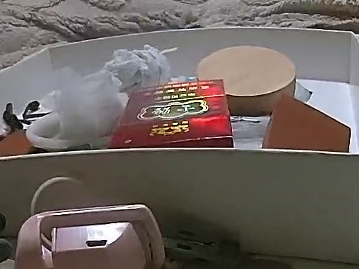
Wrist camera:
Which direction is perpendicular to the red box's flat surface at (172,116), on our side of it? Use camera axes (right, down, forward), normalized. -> x=-0.13, y=-0.91, z=-0.40
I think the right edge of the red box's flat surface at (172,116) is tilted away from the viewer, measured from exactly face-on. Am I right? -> no
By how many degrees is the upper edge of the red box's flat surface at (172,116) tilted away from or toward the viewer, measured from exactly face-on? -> away by 69 degrees
